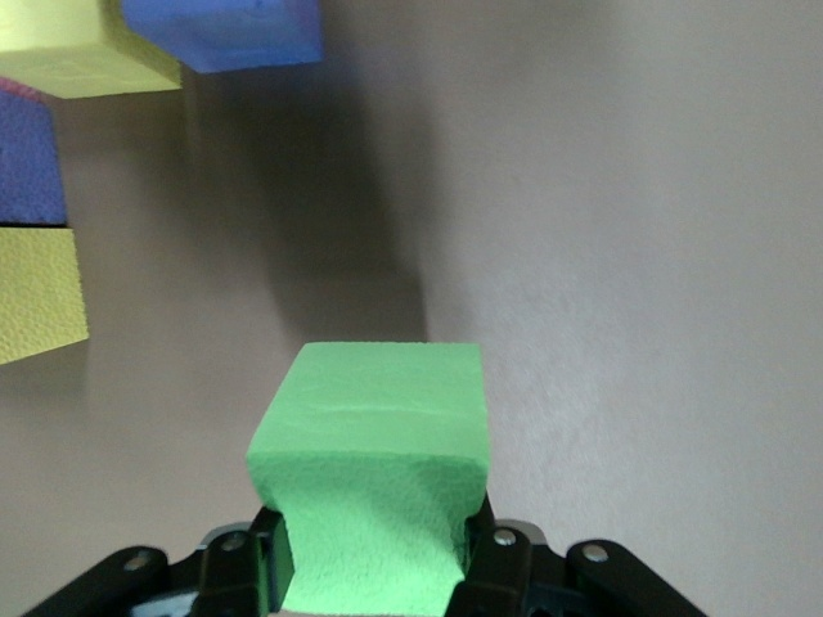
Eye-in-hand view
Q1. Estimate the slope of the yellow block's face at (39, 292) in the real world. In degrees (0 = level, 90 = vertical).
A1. 87°

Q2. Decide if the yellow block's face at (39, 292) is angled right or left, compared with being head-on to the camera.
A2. Right

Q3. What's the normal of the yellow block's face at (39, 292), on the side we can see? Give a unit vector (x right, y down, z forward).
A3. x=0.99, y=-0.02, z=-0.12

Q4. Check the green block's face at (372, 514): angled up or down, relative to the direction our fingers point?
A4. Down

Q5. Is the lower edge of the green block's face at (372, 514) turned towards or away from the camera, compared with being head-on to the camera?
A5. Away from the camera

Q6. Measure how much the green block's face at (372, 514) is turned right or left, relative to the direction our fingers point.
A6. 4° left

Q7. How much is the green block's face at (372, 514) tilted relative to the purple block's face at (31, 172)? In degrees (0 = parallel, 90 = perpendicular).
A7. 90°

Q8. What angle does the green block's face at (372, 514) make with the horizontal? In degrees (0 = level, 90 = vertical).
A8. 12°

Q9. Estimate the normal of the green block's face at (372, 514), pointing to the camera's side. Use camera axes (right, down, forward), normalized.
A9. x=-0.07, y=0.37, z=-0.93

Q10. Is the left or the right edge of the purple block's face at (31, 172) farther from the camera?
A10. The right edge

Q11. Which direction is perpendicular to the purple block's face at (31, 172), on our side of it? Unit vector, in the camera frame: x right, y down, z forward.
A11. x=0.99, y=-0.04, z=-0.09

